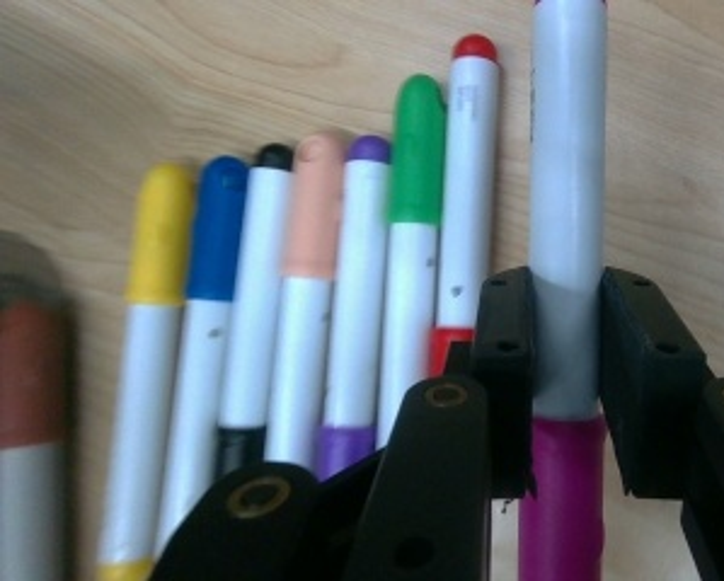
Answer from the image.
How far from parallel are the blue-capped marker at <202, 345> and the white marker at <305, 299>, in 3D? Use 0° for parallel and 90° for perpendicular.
1°

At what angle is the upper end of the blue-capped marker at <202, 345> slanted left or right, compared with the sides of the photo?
7° right

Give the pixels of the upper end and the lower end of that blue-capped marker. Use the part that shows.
<224, 156> and <179, 552>

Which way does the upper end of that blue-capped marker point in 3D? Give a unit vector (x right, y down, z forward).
[0.10, -0.99, 0.01]

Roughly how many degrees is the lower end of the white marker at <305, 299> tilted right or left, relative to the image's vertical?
6° left

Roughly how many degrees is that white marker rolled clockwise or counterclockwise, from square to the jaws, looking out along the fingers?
5° clockwise

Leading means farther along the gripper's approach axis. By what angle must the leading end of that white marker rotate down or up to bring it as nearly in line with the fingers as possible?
turn it 69° down

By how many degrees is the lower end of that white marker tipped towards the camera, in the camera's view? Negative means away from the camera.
0

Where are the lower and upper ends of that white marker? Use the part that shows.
<287, 471> and <324, 132>

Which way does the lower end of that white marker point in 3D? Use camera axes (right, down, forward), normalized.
[-0.10, 0.99, -0.02]

